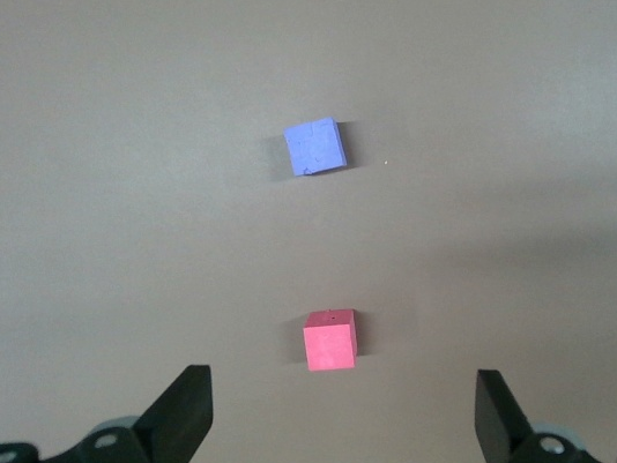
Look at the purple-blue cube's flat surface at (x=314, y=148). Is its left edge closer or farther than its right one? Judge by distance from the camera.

Farther

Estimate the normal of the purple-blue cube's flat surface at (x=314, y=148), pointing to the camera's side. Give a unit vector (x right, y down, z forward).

[-0.15, 0.19, -0.97]

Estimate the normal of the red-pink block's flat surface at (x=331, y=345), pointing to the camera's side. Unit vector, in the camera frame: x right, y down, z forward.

[-0.14, 0.23, -0.96]

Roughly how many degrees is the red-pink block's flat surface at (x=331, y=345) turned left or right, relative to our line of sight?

6 degrees left

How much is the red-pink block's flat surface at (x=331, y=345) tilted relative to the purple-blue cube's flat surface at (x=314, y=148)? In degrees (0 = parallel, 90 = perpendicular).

3 degrees

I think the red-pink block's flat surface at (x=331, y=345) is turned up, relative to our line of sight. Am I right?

No

